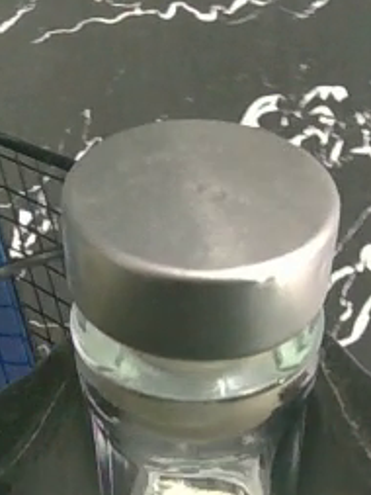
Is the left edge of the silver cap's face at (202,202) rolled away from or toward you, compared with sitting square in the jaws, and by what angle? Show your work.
Normal (right, down, forward): (0.05, -0.74, -0.67)
Line between the fingertips: (1.00, 0.00, -0.03)
Result: toward by 4°
